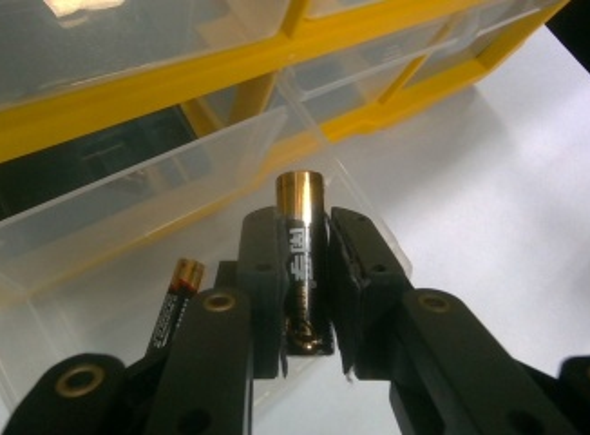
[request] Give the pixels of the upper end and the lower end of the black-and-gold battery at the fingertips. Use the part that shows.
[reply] (302, 171) and (309, 354)
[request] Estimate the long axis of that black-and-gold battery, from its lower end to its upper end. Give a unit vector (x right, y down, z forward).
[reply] (-0.04, -0.99, 0.12)
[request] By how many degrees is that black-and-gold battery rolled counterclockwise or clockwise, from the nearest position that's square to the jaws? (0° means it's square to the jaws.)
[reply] counterclockwise by 2 deg
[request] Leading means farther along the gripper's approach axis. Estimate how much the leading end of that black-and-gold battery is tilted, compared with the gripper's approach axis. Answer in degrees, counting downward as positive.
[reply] -65
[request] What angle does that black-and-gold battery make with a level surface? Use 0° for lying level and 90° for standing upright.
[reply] 14 deg
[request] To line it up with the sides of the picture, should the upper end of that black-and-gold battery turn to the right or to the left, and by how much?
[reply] turn it to the right by 2 deg
